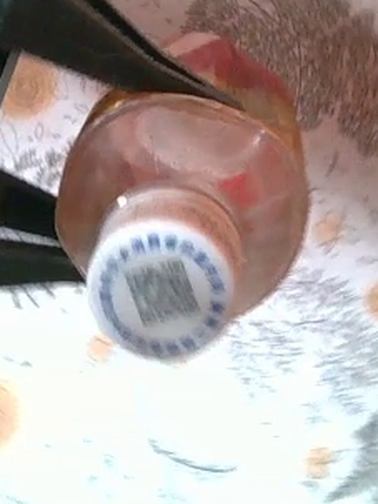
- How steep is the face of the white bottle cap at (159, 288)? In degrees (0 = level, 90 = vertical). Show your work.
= Normal (right, down, forward): (-0.03, 0.38, -0.92)
Up: (-0.16, -0.12, -0.98)
Result: 30°
